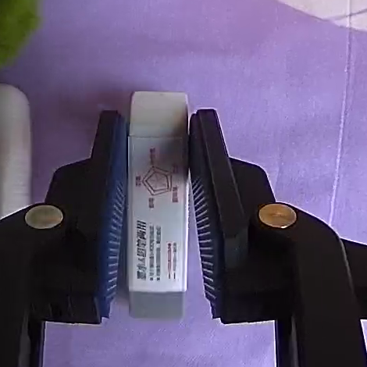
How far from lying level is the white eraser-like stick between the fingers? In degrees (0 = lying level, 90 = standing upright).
4°
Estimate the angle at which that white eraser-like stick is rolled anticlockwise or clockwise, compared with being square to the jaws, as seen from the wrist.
2° clockwise
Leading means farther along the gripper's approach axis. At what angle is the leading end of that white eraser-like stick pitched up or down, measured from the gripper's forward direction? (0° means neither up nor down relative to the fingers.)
52° up
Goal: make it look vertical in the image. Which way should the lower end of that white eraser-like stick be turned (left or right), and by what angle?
Turn it 2° right
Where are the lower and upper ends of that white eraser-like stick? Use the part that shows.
<153, 318> and <159, 92>
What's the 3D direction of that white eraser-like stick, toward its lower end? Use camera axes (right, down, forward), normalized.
x=-0.01, y=1.00, z=-0.02
